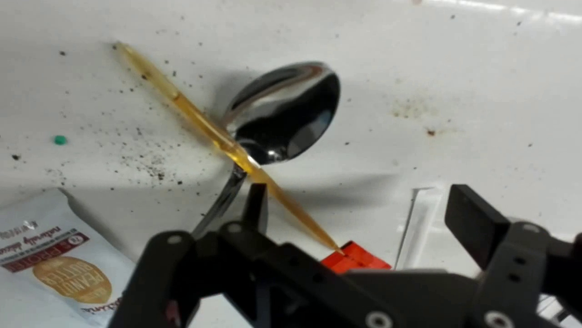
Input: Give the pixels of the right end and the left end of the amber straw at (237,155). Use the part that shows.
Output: (342,253) and (118,43)
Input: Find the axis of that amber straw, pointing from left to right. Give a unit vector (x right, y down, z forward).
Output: [0.58, 0.61, 0.53]
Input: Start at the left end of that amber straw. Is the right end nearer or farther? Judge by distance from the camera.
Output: Farther
